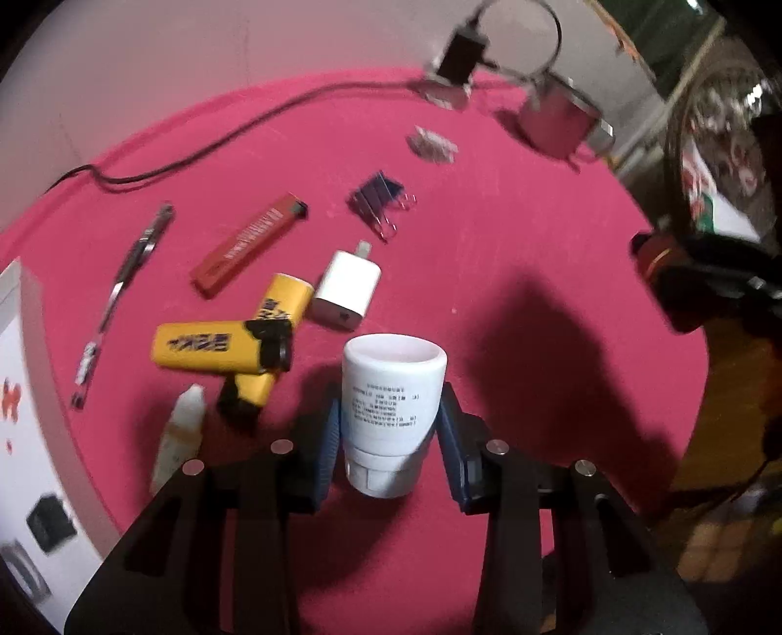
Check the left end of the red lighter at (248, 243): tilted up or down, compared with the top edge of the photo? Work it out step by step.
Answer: Ends: left (196, 290); right (304, 200)
Result: down
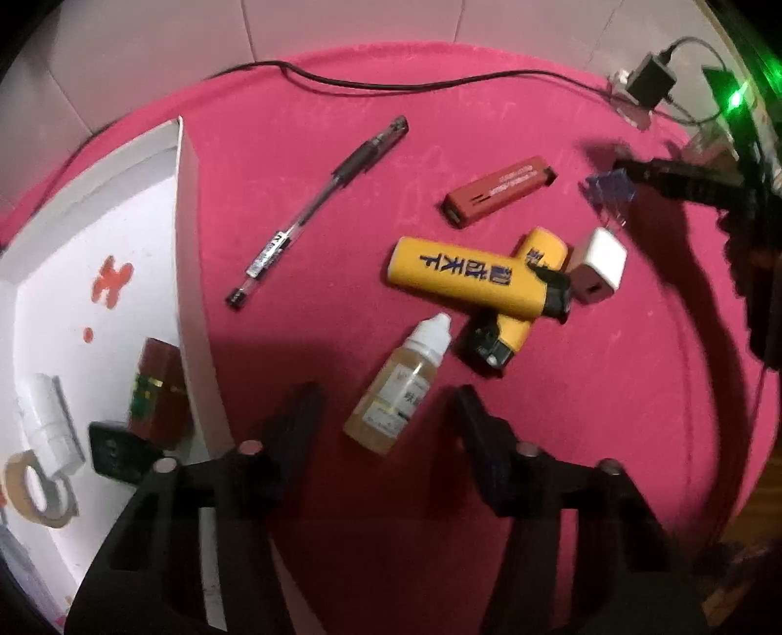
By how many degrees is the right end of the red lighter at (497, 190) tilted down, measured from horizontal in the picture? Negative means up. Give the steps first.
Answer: Ends: right (551, 165); left (444, 218)
Result: -26
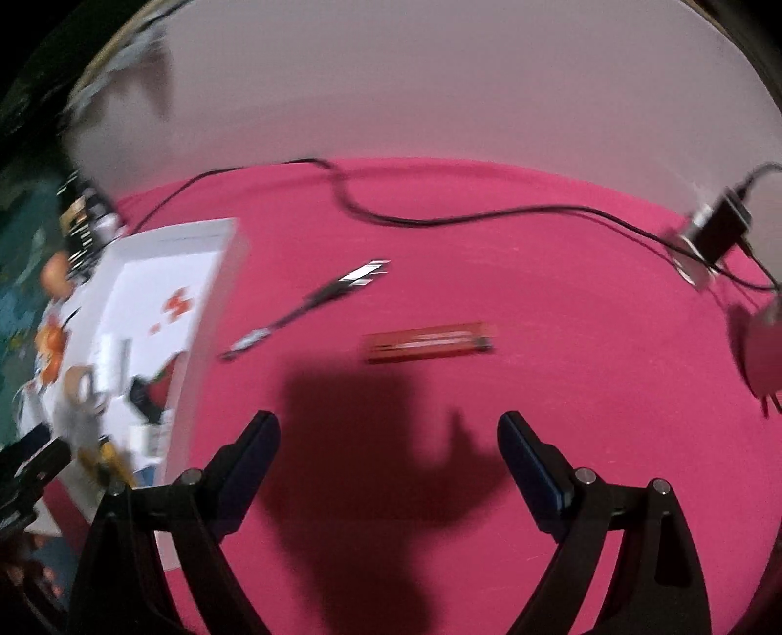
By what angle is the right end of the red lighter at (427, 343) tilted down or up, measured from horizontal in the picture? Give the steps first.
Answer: Ends: right (492, 336); left (361, 350)
Result: 6° up
